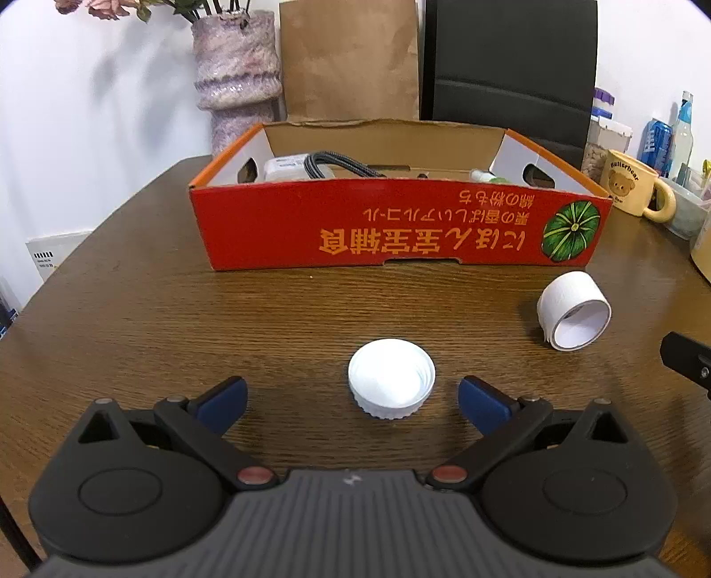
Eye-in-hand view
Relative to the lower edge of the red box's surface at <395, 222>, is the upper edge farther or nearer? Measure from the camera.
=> Nearer
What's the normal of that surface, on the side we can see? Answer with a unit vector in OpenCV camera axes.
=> (0.04, 0.68, -0.73)
